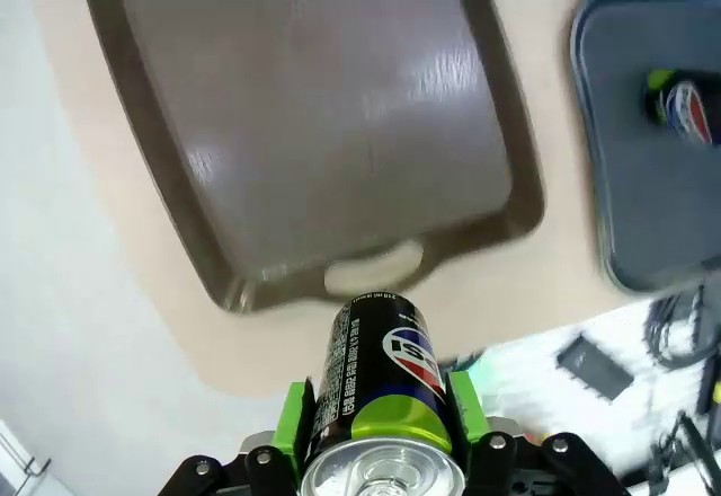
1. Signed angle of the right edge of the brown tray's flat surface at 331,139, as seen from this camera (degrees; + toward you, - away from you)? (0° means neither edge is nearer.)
10
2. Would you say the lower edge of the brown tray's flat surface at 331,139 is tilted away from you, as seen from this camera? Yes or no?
Yes.
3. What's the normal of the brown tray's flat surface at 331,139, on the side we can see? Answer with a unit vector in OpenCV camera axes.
[-0.10, 0.40, -0.91]
